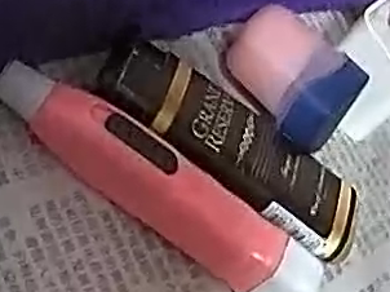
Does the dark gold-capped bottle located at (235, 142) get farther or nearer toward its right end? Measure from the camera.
Farther

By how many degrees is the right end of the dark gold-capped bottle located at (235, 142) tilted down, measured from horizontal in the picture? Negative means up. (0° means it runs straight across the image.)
36

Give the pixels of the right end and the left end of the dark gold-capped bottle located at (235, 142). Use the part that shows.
(356, 235) and (109, 53)

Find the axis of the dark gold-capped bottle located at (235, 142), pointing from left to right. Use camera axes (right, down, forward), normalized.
x=0.80, y=0.54, z=0.26

